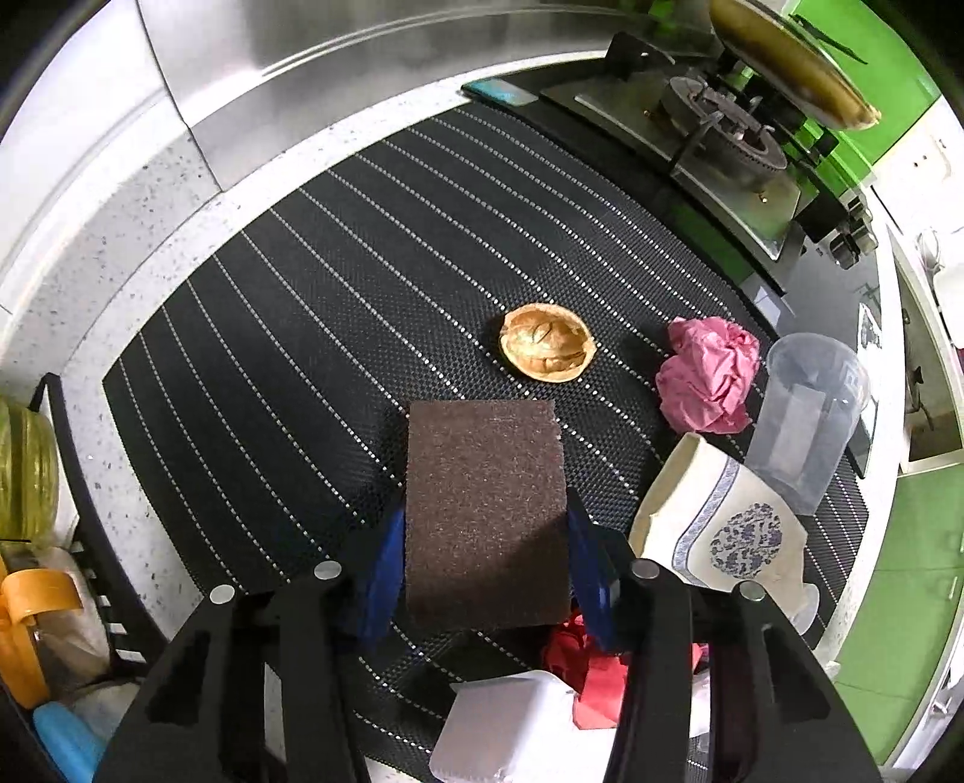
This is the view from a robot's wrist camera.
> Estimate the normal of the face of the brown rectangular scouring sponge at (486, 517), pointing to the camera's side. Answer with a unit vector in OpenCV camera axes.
(0.02, -0.40, -0.92)
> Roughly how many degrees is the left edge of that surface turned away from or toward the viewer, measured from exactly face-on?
2 deg toward the viewer
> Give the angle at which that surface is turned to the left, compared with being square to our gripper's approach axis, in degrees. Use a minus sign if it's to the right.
-1
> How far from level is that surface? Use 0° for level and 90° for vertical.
8 deg
